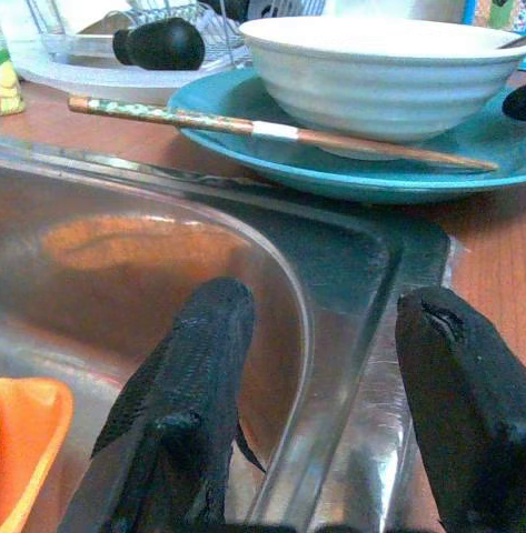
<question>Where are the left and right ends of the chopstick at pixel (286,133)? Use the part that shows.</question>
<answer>(68,101) and (498,167)</answer>
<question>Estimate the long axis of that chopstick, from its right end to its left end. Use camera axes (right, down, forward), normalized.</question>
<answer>[-0.98, -0.09, -0.16]</answer>
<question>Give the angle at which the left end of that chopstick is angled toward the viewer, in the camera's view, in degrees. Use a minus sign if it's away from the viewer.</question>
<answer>12</answer>
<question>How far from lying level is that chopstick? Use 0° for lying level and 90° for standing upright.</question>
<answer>8 degrees</answer>
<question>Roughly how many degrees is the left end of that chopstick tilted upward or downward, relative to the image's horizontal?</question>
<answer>Upward by 9 degrees</answer>
